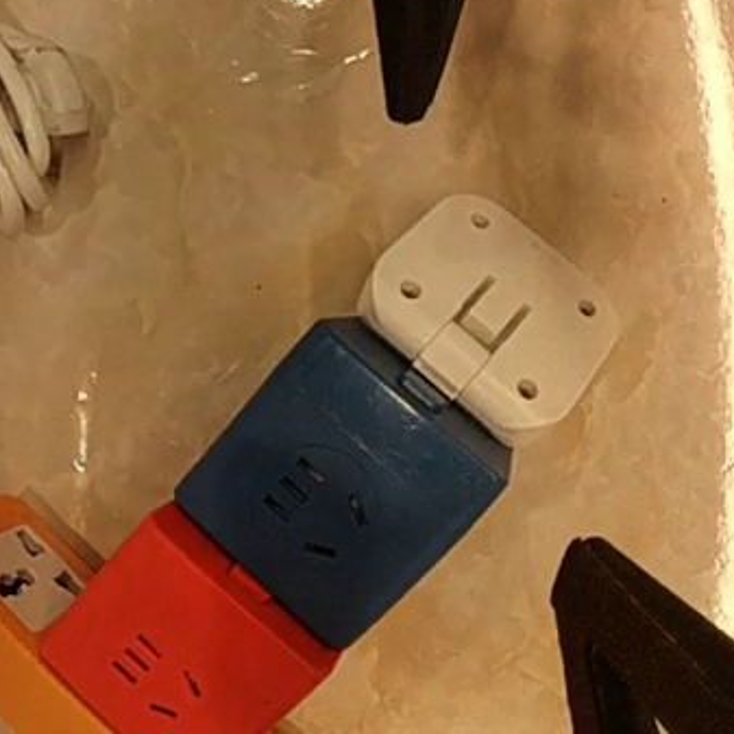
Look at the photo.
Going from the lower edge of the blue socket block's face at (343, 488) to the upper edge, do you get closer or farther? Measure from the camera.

closer

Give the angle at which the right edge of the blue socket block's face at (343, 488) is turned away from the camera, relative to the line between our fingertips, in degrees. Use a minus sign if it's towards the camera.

-19

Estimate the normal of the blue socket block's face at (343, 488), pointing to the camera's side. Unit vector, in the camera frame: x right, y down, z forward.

(-0.19, 0.08, -0.98)

